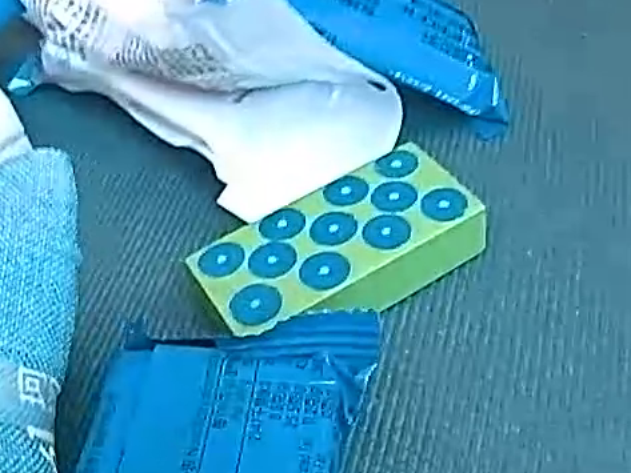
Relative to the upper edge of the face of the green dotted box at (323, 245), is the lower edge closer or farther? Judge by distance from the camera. Closer.
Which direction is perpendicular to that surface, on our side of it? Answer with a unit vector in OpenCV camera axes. (-0.15, -0.67, -0.72)
